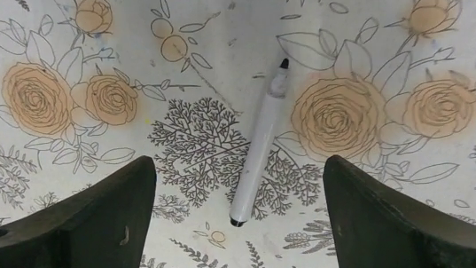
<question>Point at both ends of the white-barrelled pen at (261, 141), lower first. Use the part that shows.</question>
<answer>(236, 226) and (285, 58)</answer>
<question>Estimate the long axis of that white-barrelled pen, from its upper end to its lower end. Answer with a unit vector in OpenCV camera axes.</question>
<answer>(-0.23, 0.87, 0.44)</answer>
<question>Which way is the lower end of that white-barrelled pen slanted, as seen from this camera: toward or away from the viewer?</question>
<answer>Away from the viewer</answer>
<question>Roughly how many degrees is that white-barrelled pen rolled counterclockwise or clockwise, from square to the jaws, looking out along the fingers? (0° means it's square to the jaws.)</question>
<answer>Clockwise by 15°</answer>
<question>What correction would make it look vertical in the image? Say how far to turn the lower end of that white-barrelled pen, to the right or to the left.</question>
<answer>Turn it to the right by 16°</answer>
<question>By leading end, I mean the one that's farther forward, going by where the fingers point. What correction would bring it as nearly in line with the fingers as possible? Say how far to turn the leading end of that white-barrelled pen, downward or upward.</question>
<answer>Turn it downward by 64°</answer>
